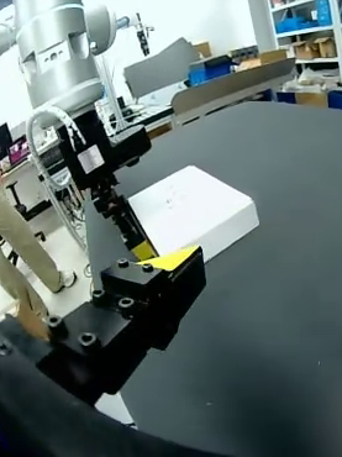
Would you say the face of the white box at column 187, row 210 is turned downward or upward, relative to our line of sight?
upward
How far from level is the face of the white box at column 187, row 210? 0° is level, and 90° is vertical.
2 degrees
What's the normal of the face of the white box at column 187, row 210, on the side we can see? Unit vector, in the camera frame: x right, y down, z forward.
(-0.39, -0.74, -0.54)
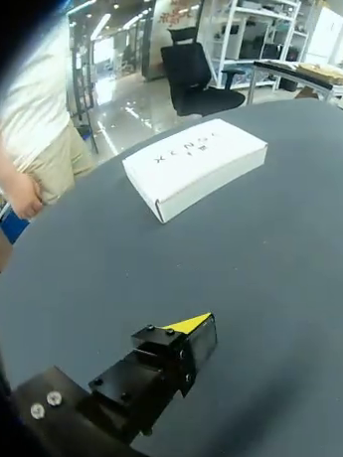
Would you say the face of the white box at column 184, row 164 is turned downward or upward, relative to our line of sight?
upward
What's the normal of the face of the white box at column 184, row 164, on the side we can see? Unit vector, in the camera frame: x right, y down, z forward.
(-0.24, -0.61, -0.76)
